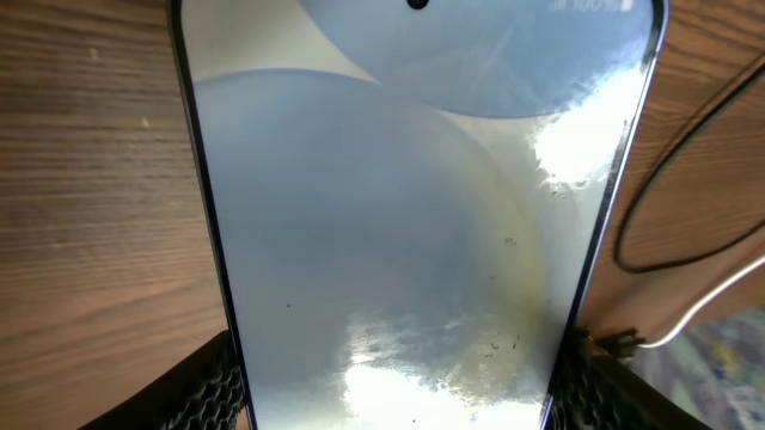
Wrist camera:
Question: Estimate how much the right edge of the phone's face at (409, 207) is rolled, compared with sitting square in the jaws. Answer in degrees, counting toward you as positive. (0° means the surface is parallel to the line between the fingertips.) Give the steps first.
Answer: Normal (right, down, forward): [0.01, 0.40, -0.92]
Line between the fingertips: [1.00, 0.01, 0.00]
Result: -1

